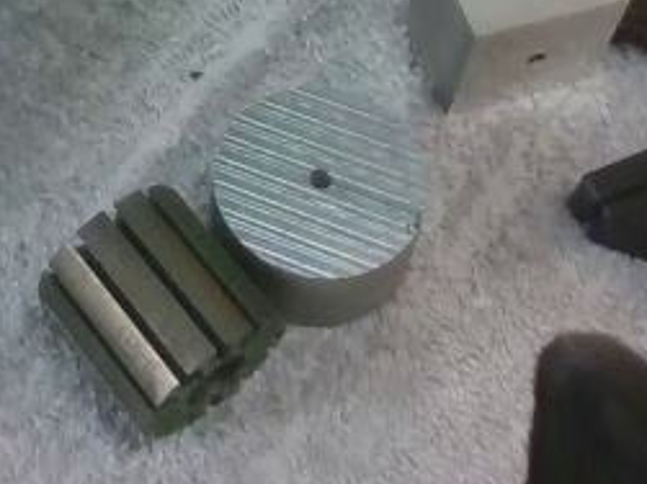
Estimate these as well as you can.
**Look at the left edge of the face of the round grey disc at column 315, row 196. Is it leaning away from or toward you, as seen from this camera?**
Toward.

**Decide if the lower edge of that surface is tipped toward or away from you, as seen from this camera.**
Toward.

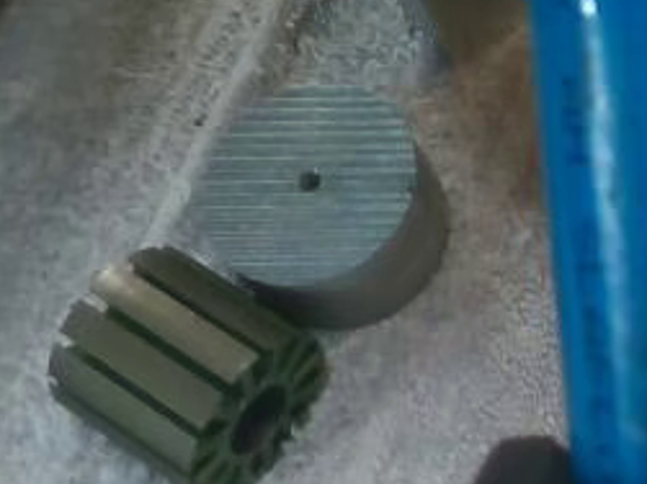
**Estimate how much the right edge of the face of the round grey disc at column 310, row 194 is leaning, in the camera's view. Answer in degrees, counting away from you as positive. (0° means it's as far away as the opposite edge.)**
-18

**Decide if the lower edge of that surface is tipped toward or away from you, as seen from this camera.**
Toward.

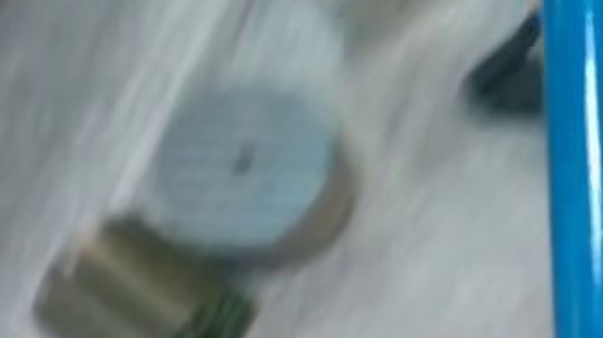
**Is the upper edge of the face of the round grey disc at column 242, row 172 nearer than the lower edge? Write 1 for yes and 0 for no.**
0

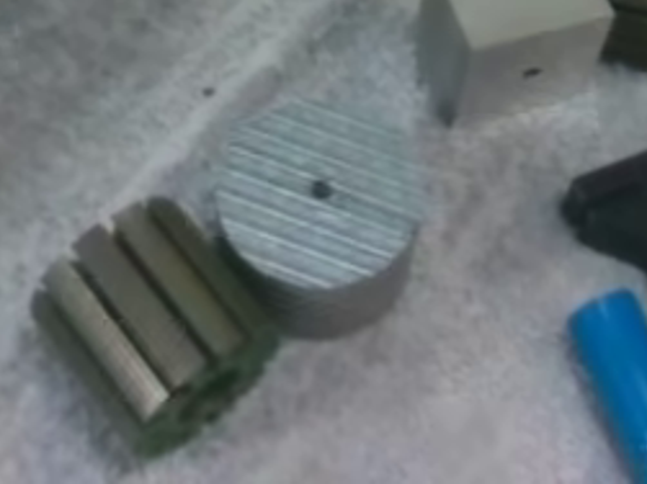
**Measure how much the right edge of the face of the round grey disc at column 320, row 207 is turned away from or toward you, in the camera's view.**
6° away.

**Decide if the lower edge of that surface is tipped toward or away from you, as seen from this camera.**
Toward.

